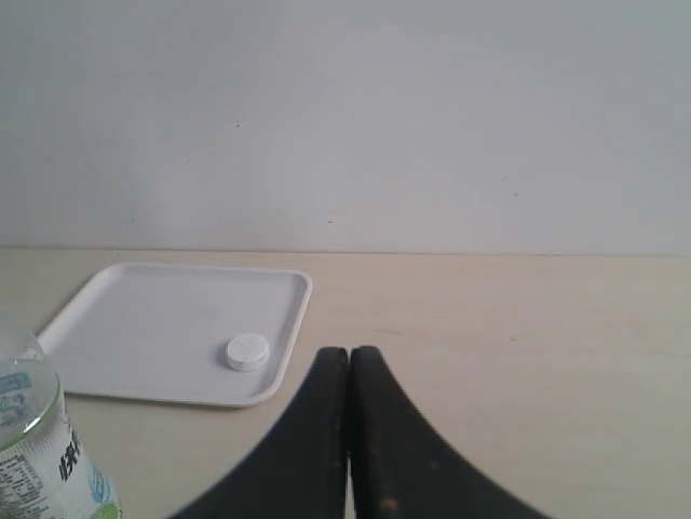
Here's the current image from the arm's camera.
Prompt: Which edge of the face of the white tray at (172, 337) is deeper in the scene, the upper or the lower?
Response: the upper edge

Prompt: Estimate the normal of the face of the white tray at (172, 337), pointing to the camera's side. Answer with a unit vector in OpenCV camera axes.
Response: x=-0.05, y=-0.82, z=-0.57

